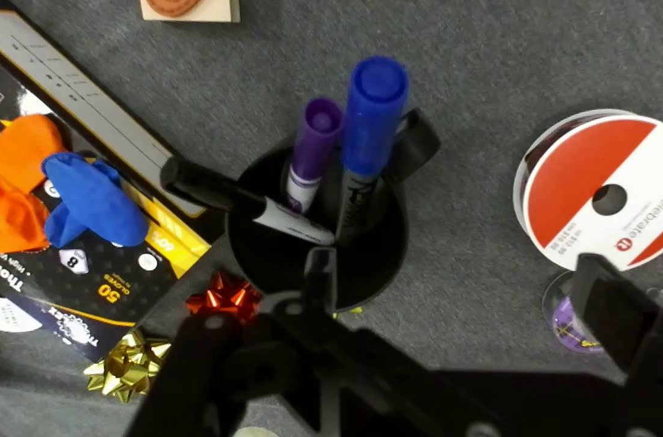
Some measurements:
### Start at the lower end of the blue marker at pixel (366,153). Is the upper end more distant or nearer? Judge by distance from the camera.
nearer

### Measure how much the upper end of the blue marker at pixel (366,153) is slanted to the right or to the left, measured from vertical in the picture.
right by 12 degrees

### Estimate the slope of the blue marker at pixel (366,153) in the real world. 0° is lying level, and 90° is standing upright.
51 degrees

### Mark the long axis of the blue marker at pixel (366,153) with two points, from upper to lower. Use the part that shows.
(386,57) and (348,244)

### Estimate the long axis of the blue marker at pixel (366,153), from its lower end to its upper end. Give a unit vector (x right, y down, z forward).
(0.01, -0.29, -0.96)

